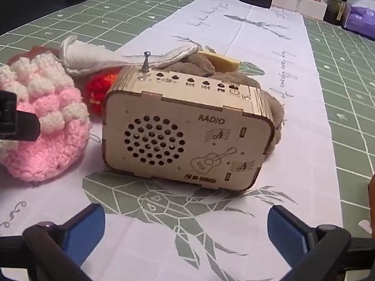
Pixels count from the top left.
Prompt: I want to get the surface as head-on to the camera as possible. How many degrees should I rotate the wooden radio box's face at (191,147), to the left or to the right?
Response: turn it right by 5°

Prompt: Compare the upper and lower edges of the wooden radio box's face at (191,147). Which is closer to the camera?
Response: upper

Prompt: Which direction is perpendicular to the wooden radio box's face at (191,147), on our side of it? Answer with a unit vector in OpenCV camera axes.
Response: (-0.07, 0.58, -0.81)

